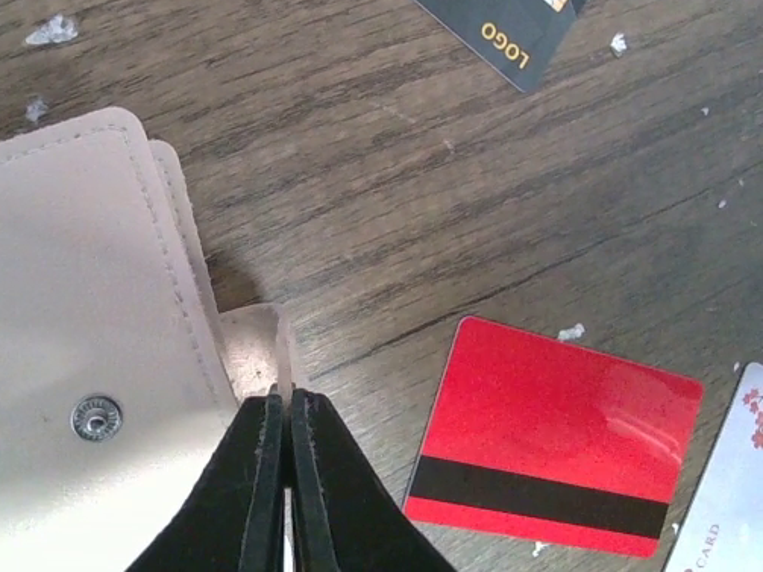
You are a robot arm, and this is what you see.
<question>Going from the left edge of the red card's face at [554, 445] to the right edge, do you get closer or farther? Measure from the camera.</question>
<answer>Farther</answer>
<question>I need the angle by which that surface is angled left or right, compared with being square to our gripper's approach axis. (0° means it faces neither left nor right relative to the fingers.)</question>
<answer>16° right</answer>
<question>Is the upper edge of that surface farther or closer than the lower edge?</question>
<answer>Closer</answer>
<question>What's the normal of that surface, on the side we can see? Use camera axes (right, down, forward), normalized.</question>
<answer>x=0.41, y=0.18, z=-0.89</answer>
